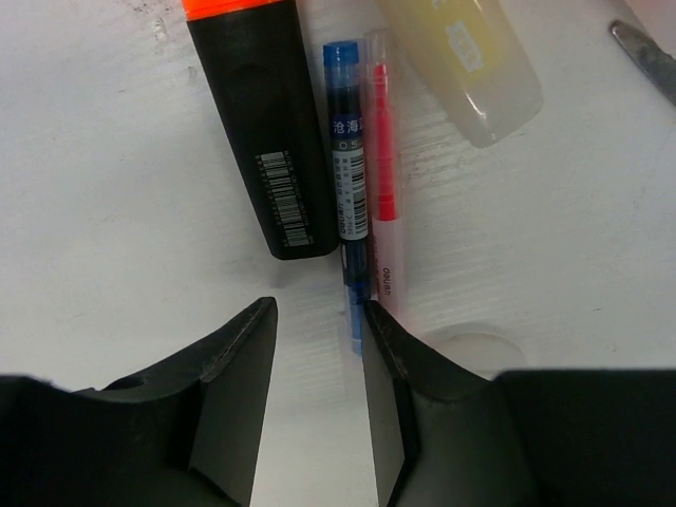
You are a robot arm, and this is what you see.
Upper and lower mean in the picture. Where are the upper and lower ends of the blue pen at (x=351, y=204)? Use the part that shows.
(x=340, y=41) and (x=361, y=353)
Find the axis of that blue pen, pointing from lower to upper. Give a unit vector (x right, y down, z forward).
x=-0.08, y=-0.84, z=-0.54
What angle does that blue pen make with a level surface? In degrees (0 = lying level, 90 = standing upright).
0 degrees.
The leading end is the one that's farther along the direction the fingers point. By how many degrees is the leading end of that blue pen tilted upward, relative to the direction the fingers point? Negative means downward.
73
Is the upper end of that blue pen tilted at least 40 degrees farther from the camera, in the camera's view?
Nope.
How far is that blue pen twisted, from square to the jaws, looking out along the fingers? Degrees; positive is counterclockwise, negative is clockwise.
5
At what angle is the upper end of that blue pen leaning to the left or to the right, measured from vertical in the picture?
4 degrees left.
